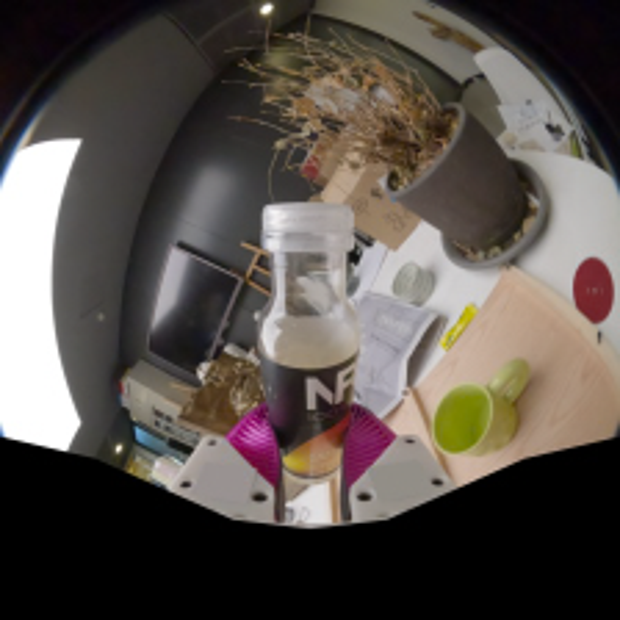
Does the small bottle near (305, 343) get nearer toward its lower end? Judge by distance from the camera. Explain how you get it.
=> Ends: lower (302, 482); upper (310, 202)
Axis, upper to lower (right, down, forward): (-0.03, 0.97, 0.23)
Result: No
